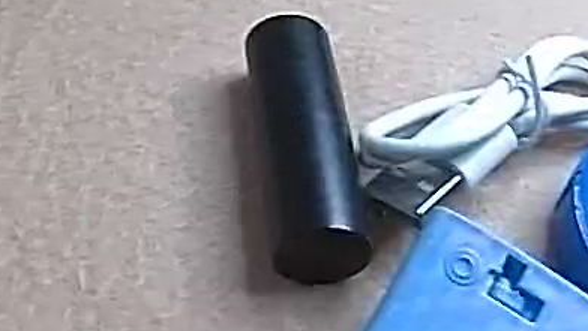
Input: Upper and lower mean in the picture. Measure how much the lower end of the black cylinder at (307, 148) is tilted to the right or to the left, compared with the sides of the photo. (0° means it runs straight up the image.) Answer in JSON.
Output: {"direction": "right", "degrees": 8}
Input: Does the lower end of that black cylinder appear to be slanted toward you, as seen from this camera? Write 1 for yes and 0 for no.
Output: 1
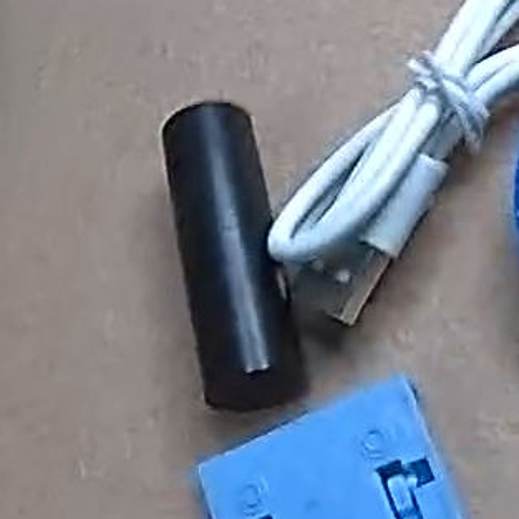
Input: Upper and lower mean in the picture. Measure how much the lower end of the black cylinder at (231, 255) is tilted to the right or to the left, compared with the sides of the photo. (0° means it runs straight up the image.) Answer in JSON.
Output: {"direction": "right", "degrees": 11}
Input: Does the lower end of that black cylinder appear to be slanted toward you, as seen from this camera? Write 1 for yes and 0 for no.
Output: 1
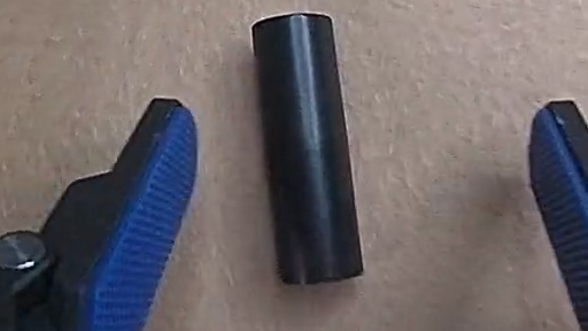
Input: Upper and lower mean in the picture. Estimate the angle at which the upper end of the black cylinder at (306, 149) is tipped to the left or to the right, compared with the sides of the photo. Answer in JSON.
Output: {"direction": "left", "degrees": 7}
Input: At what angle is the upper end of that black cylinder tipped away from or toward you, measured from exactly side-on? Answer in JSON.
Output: {"direction": "none", "degrees": 0}
